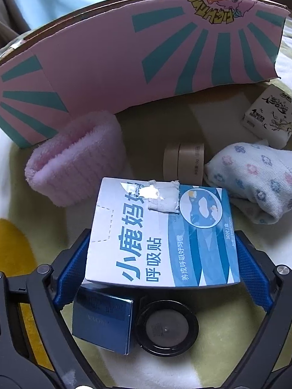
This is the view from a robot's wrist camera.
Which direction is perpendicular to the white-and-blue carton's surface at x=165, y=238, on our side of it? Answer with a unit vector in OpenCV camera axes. x=0.06, y=-0.51, z=-0.86
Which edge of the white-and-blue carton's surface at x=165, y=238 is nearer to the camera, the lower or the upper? the lower edge
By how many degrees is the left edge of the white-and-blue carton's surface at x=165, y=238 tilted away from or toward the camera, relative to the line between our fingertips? 7 deg toward the camera
